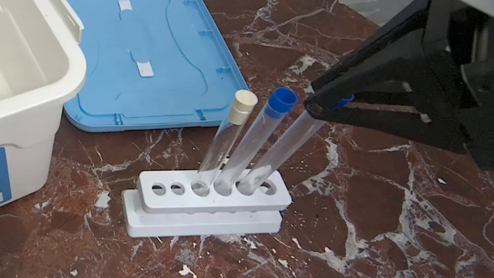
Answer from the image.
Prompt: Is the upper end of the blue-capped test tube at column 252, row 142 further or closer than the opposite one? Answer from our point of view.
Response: closer

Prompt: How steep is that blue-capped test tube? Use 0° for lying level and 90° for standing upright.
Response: 88 deg

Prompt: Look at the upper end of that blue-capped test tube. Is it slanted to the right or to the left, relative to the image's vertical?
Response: right

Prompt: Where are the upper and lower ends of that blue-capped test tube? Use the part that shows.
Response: column 290, row 89 and column 216, row 191

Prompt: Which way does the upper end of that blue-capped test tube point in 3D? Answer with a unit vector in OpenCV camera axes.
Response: x=0.40, y=-0.60, z=-0.70

